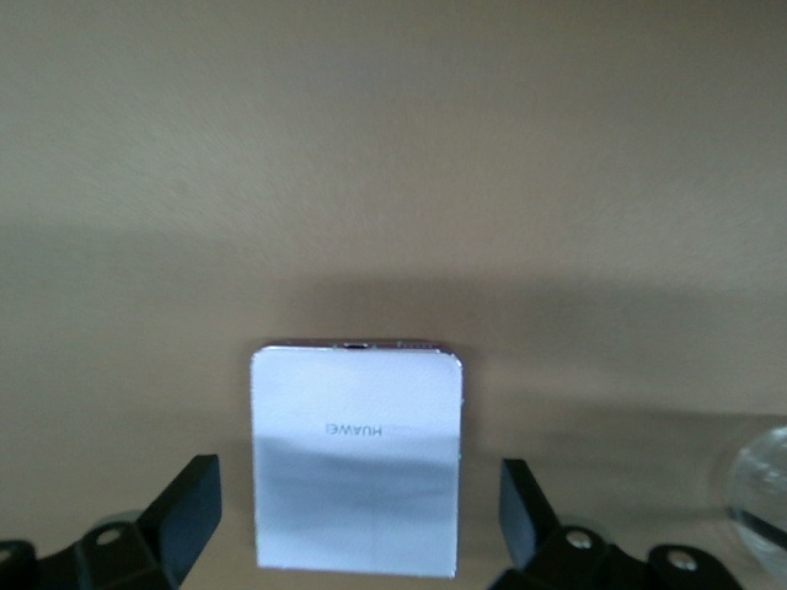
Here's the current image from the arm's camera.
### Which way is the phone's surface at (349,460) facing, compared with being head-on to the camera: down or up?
Down

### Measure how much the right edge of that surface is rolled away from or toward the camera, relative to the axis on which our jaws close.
2° toward

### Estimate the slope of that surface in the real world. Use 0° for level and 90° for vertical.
1°

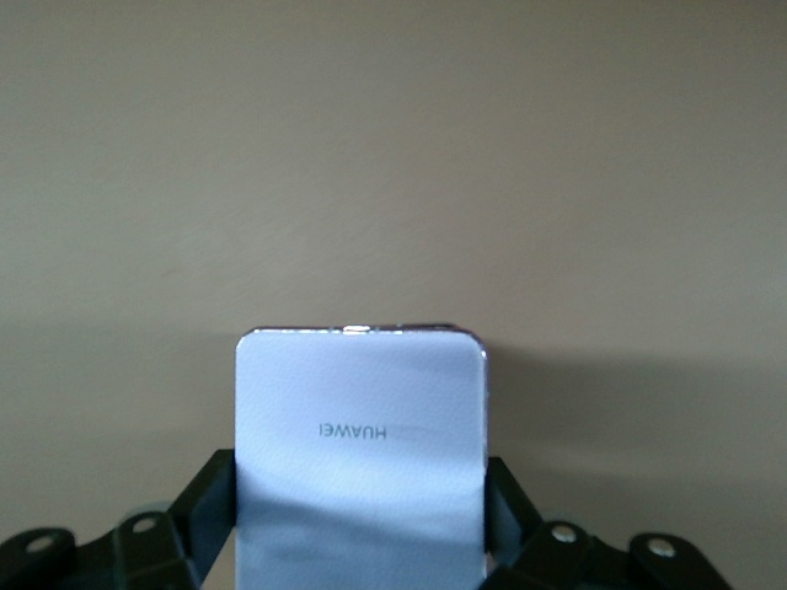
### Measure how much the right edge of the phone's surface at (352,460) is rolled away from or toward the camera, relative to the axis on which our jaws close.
8° toward

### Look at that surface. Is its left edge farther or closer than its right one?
Farther

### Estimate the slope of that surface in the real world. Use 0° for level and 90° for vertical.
3°

